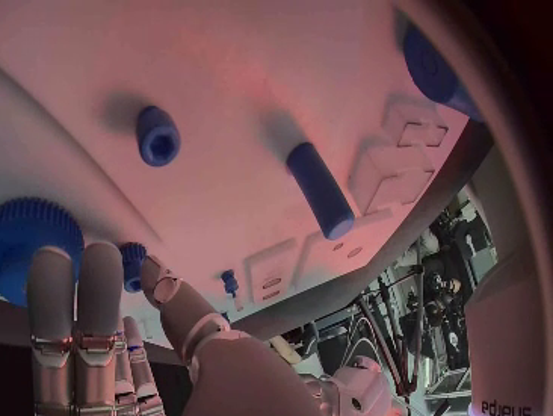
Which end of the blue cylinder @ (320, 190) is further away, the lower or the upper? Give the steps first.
Ends: upper (294, 149); lower (343, 233)
Axis, lower to upper (right, down, forward): x=-0.47, y=-0.74, z=0.47
Result: upper
